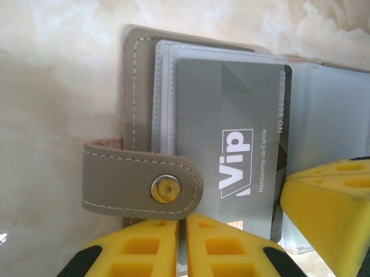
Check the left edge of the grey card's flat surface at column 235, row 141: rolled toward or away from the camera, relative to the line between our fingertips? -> Toward the camera
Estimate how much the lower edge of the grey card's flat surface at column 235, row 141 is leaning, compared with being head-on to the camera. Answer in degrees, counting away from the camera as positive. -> 6
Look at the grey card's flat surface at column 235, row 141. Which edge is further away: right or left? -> The right edge
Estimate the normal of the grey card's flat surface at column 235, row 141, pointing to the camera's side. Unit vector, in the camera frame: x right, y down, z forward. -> x=0.33, y=0.08, z=-0.94
